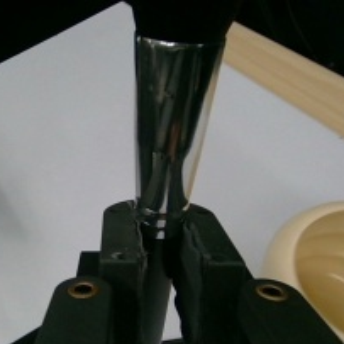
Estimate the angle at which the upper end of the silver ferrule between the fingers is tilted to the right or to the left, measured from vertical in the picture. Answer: 7 degrees right
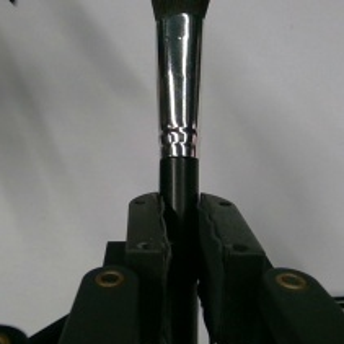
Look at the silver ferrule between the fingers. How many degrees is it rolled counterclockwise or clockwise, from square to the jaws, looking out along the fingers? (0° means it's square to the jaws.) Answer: 0 degrees
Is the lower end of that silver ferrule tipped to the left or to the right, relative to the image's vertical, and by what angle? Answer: 0 degrees
